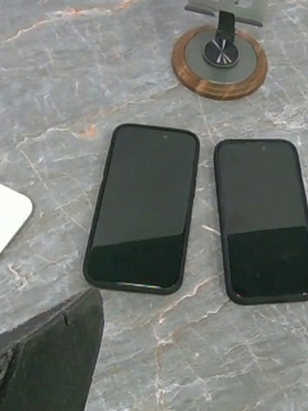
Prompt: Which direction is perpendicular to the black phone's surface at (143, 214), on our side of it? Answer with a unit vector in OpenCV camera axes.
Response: [0.00, -0.48, -0.88]

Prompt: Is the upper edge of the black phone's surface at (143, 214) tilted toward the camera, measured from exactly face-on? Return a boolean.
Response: false

